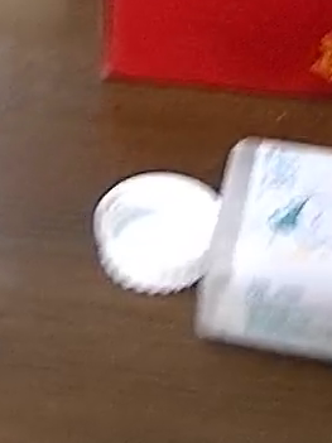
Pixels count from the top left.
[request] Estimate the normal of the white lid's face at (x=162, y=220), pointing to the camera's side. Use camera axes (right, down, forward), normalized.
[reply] [0.03, -0.72, -0.69]
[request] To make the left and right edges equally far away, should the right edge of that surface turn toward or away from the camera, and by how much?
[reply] turn it toward the camera by 2 degrees
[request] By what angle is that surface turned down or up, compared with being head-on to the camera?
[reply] up by 46 degrees
